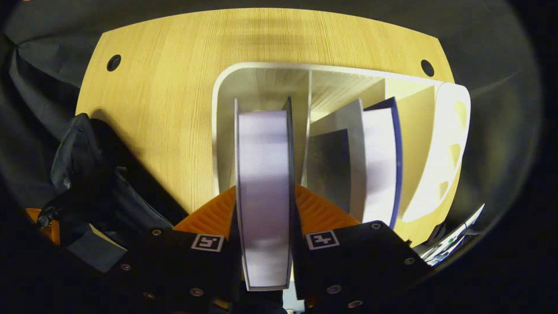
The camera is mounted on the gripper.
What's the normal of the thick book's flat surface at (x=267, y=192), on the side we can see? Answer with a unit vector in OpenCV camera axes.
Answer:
(0.01, -0.05, -1.00)
